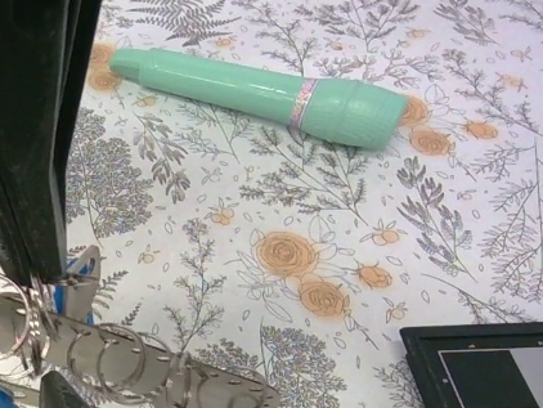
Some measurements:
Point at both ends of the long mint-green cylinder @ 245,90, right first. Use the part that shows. 396,127 and 111,57
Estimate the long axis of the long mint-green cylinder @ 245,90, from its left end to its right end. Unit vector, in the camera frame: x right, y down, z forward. (0.91, 0.37, -0.19)
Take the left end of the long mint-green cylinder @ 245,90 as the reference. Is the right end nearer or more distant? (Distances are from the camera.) Nearer.
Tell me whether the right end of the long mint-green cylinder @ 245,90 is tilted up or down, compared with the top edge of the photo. Down.
